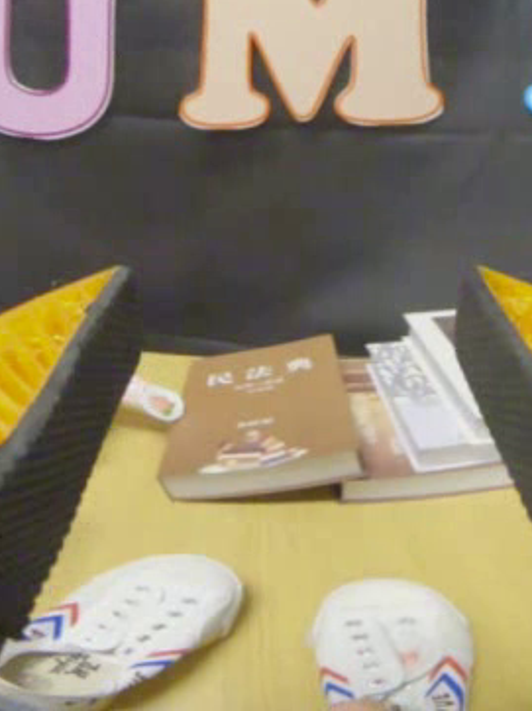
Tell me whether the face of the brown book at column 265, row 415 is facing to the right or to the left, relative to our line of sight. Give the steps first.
Normal (right, down, forward): x=-0.30, y=-0.83, z=-0.47
Result: to the left

